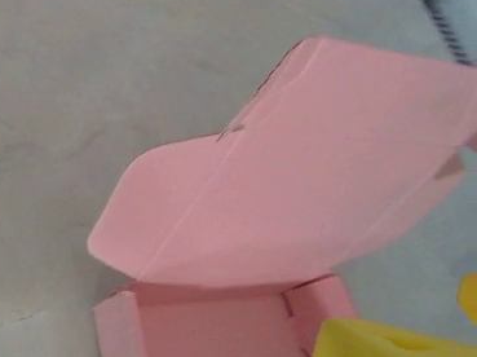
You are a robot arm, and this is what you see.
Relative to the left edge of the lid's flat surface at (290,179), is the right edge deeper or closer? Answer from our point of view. deeper
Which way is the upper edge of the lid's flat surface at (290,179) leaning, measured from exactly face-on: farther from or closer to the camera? closer to the camera
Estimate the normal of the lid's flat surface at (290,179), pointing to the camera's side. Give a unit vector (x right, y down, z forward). [0.46, 0.70, -0.55]
